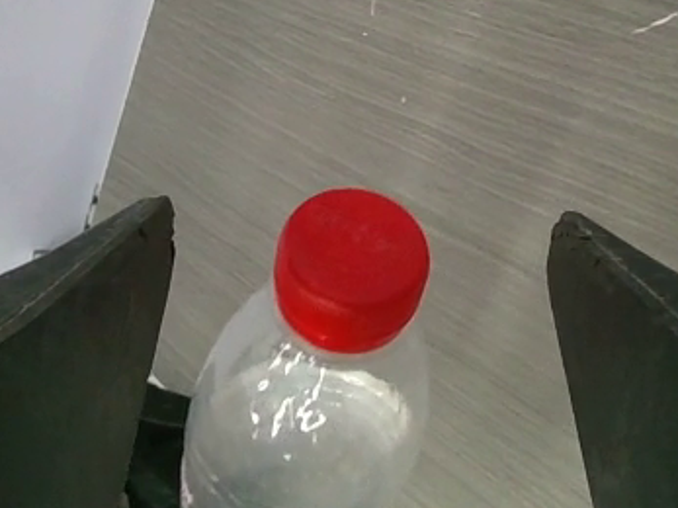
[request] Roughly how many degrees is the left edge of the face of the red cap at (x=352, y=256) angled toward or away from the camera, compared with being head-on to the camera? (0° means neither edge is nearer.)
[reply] 7 degrees toward
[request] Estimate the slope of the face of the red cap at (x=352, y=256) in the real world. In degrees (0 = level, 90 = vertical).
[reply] 55 degrees
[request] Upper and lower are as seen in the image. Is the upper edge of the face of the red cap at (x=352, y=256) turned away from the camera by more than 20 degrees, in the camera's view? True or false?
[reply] true
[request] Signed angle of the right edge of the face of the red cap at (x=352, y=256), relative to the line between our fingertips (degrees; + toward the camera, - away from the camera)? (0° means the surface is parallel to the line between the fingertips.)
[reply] -7
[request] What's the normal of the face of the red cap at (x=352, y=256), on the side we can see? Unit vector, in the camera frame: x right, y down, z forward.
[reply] [0.09, -0.48, -0.87]
